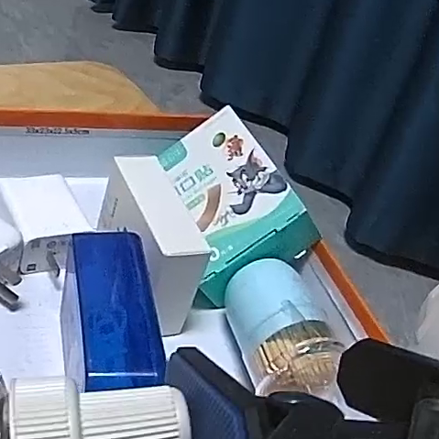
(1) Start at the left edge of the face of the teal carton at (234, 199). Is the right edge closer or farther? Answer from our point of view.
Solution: closer
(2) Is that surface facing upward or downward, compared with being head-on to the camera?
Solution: upward
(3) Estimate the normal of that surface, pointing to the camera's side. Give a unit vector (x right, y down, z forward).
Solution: [-0.40, -0.52, -0.76]
